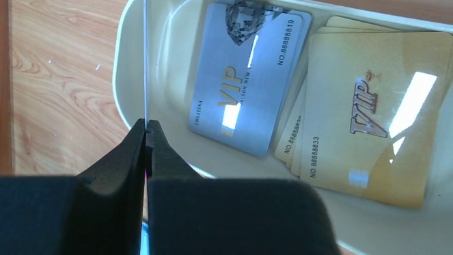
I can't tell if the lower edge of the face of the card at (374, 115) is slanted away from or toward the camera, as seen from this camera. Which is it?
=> Away.
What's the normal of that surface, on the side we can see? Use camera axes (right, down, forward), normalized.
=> x=-0.35, y=0.34, z=-0.88
